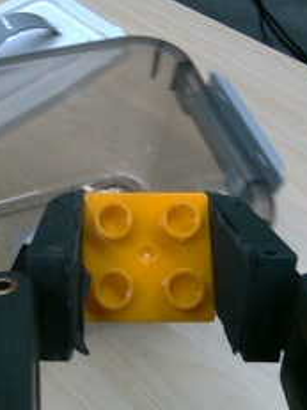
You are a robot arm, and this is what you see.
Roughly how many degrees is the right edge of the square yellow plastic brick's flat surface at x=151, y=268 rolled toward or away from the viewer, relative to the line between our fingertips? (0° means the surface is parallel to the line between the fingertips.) Toward by 7 degrees.
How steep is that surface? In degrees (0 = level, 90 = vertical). 20 degrees.
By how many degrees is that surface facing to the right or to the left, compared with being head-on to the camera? Left by 1 degree.
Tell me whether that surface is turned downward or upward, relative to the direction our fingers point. Up.
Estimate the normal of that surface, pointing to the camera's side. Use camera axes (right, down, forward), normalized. (-0.01, -0.21, -0.98)
